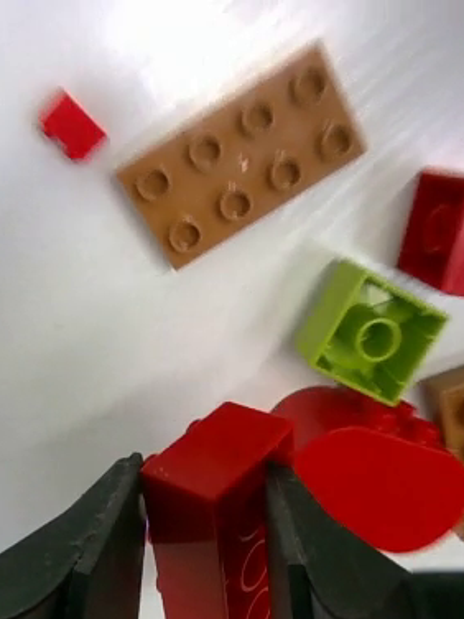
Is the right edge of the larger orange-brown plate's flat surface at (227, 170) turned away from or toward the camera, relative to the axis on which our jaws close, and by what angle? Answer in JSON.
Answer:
{"direction": "away", "degrees": 9}
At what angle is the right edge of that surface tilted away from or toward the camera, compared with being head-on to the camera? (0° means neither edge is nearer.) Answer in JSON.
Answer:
{"direction": "away", "degrees": 9}
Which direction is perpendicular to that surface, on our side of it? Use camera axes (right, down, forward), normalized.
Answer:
(0.16, 0.27, -0.95)
